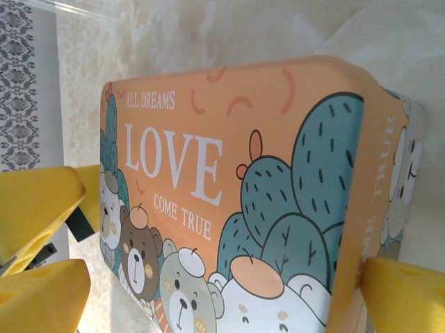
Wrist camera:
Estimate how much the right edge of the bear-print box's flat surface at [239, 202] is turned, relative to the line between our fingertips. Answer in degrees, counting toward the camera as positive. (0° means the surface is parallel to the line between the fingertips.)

48

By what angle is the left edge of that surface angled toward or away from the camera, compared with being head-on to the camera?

Away by 45 degrees

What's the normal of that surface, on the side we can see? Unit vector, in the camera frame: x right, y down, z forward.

x=-0.74, y=0.06, z=-0.67

